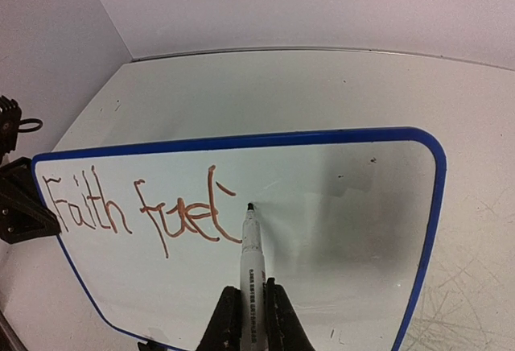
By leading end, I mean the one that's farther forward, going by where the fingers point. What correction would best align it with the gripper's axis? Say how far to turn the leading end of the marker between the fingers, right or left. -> 0 degrees
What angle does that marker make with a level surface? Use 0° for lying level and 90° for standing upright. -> 28 degrees
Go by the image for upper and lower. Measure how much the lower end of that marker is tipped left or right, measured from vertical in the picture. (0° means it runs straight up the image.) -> right by 1 degree
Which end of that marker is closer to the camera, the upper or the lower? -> lower
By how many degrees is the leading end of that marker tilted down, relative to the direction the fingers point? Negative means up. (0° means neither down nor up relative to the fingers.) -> 4
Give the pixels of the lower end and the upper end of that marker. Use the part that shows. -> (253,350) and (251,203)
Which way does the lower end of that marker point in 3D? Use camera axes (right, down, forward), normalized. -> [0.03, 0.43, -0.90]
